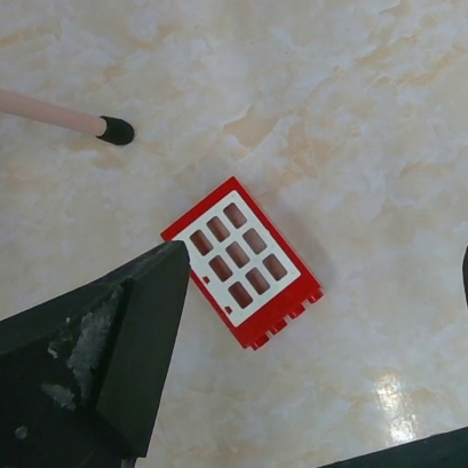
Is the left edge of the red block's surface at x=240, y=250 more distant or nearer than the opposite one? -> more distant
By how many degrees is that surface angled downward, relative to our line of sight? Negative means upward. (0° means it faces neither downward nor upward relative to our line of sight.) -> -4
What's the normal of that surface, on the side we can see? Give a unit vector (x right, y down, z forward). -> [-0.20, -0.09, -0.98]
